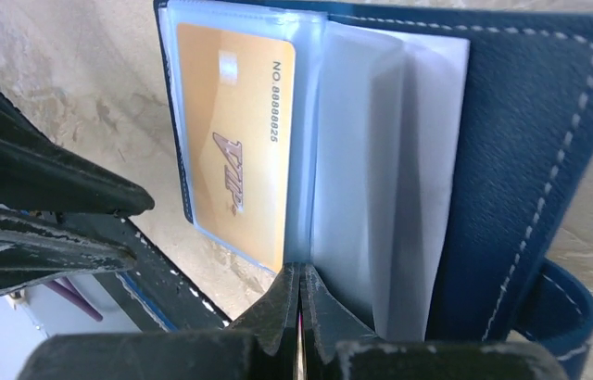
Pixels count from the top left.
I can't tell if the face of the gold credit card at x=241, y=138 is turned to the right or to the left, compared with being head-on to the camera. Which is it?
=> to the left
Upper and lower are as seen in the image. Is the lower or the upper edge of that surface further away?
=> the lower edge
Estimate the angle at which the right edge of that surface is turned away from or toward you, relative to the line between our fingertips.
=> toward me by 39°
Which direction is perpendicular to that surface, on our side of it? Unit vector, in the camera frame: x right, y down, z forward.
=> x=-0.64, y=0.31, z=-0.70
